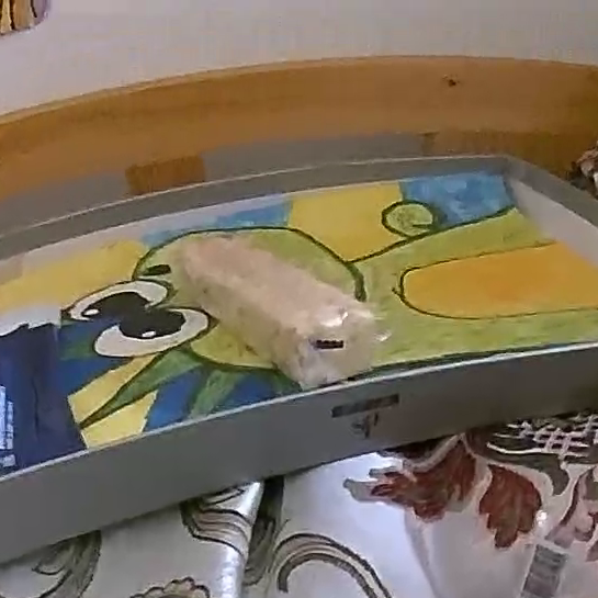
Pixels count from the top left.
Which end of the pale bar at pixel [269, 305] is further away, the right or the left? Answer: Left
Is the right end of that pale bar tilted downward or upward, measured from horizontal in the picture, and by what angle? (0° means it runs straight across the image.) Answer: Down by 36 degrees
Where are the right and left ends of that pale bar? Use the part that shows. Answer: [362, 376] and [175, 238]
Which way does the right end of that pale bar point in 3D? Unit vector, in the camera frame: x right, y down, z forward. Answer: x=0.51, y=0.38, z=-0.77
